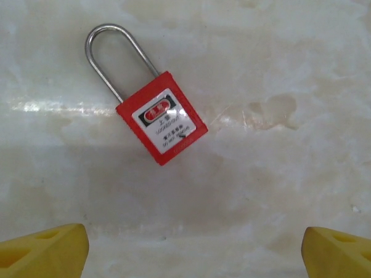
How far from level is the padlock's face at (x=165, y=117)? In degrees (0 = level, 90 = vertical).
0°.
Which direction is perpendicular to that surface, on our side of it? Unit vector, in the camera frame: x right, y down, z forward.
(0.20, 0.17, -0.97)
